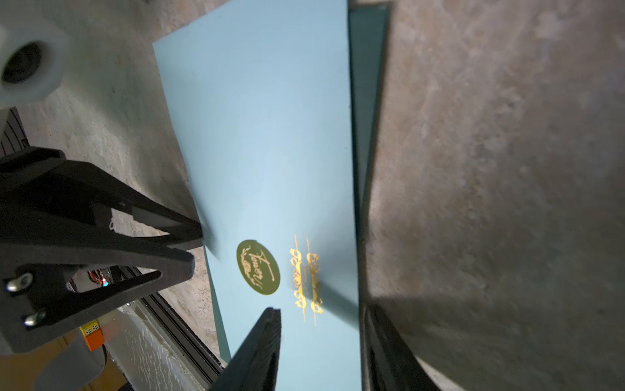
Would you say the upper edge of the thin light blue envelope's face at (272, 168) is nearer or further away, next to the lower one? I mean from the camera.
Nearer

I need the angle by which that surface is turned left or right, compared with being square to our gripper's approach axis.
Left by 29 degrees

